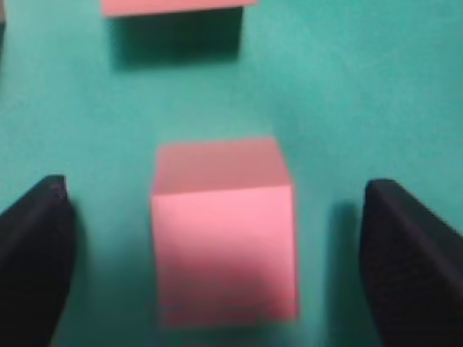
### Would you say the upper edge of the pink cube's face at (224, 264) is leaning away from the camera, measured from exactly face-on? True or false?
False

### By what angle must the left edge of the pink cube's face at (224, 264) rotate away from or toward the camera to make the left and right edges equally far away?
Turn it away from the camera by 2°

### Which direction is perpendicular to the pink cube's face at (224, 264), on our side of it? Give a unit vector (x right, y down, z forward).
(0.04, 0.29, -0.96)

